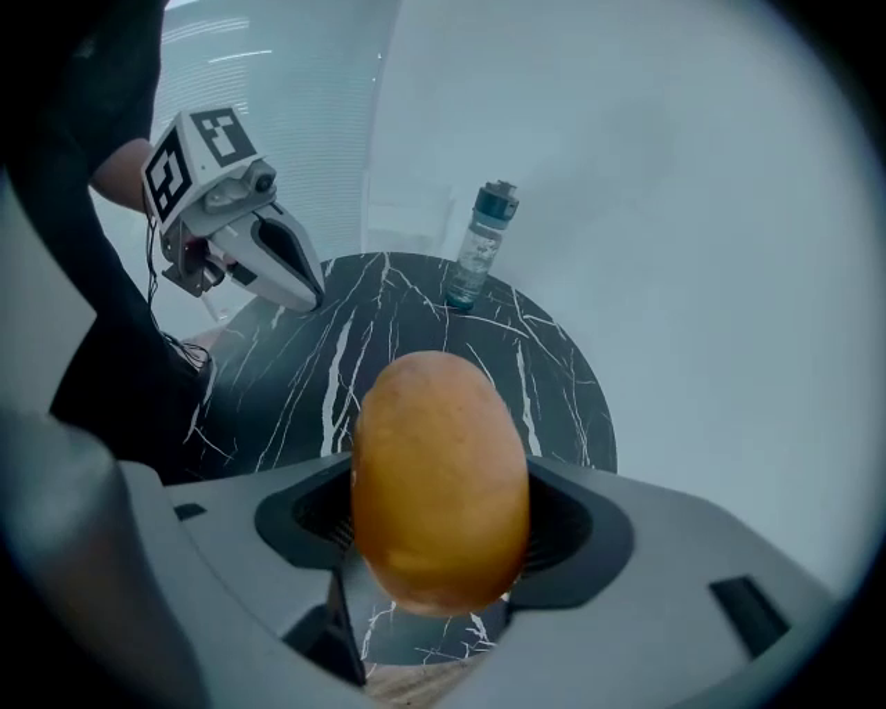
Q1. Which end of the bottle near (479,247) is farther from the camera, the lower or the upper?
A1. the lower end

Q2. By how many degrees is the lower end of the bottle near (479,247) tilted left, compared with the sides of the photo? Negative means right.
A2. 20

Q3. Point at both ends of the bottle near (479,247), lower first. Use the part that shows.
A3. (457,308) and (503,181)

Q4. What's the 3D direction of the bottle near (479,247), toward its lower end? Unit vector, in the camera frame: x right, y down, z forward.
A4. [-0.23, 0.62, 0.75]

